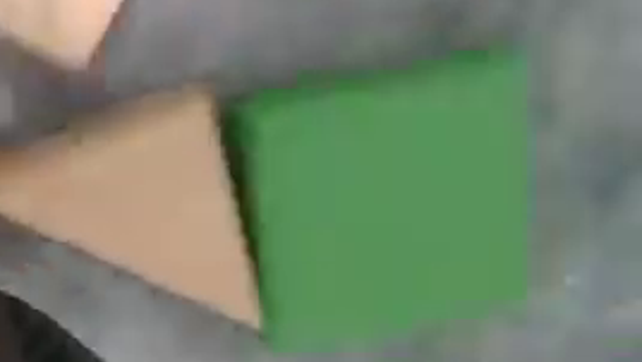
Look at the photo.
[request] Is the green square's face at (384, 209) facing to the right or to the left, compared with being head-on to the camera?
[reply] right
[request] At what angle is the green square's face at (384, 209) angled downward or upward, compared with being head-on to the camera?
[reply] down by 25 degrees
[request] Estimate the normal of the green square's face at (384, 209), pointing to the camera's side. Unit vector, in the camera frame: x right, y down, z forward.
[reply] (0.37, 0.36, -0.85)
